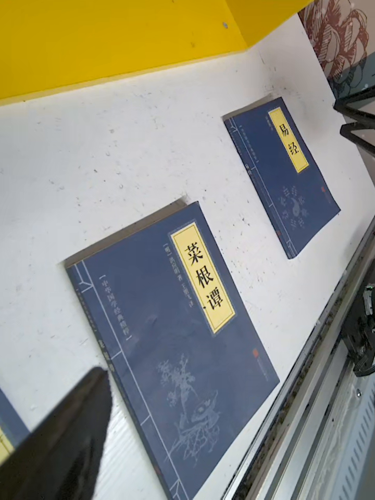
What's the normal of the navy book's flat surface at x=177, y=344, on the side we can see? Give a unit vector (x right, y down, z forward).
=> [0.57, -0.17, -0.81]
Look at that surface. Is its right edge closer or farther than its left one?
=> Farther
